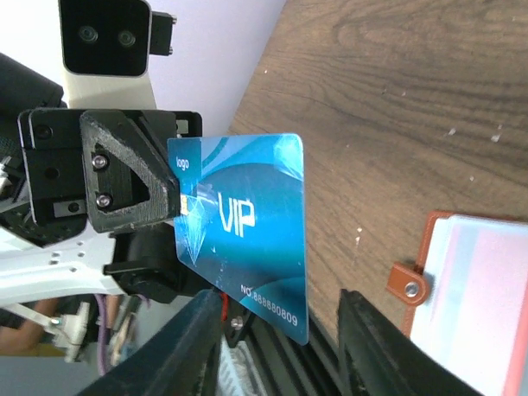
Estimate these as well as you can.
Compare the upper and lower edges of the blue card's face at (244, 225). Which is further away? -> the lower edge
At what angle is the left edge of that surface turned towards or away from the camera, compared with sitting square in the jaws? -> away from the camera by 49 deg
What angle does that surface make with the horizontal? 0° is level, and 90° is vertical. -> 26 deg
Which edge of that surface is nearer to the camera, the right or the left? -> the right edge
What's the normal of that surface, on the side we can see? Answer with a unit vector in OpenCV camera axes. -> [-0.78, 0.17, -0.61]
